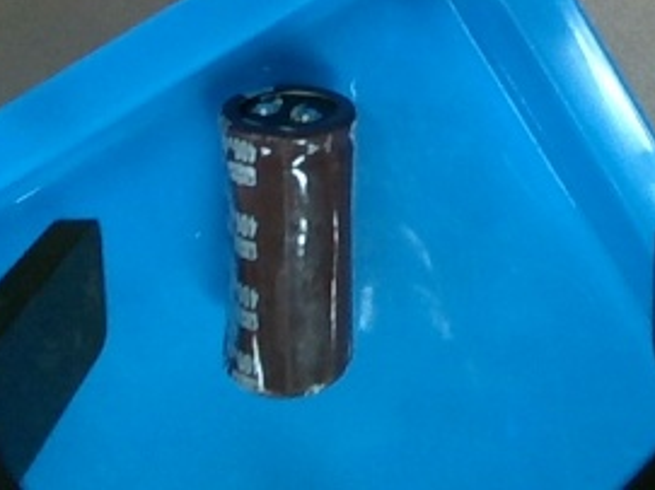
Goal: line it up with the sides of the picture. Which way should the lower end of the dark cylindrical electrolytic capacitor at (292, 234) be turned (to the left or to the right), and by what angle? turn it to the left by 2 degrees
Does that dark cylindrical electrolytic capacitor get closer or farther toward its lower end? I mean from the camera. farther
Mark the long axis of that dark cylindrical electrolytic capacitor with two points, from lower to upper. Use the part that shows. (297, 395) and (288, 87)
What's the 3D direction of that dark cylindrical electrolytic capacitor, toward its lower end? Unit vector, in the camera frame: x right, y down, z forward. x=0.04, y=0.87, z=0.49
